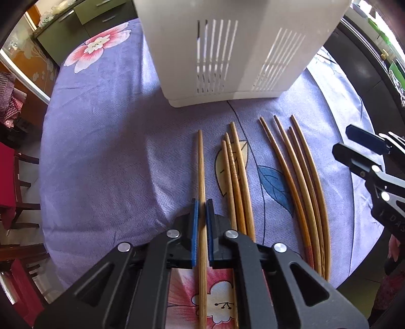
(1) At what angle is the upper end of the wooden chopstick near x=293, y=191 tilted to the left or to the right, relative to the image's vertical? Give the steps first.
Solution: Ends: upper x=260, y=117; lower x=311, y=268
Result: To the left by 19 deg.
